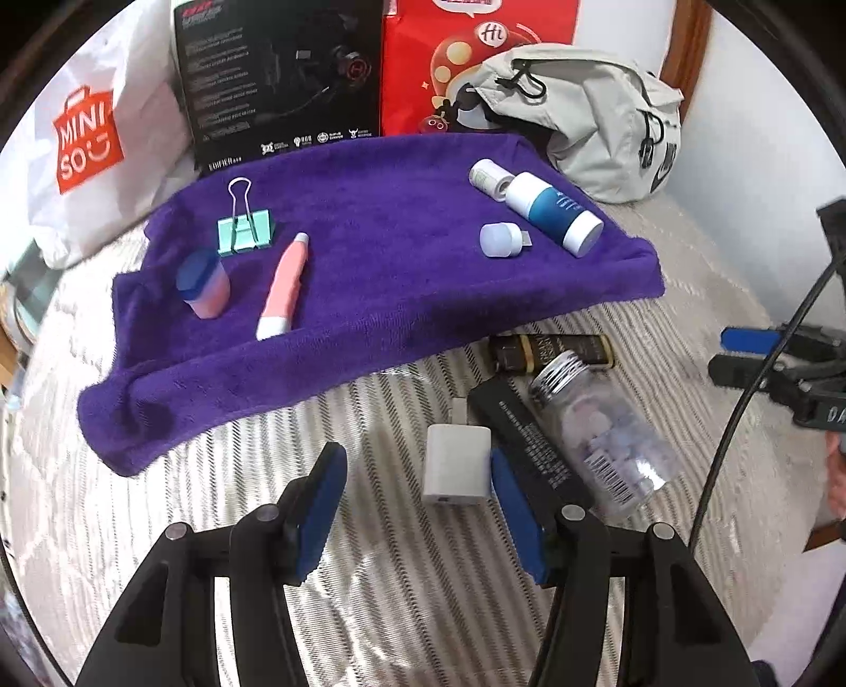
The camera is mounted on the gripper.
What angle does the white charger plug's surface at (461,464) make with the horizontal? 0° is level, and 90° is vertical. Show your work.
Normal (right, down, forward): (-0.06, -0.53, -0.85)
Up: (0.07, -0.57, -0.82)
Result: 8°

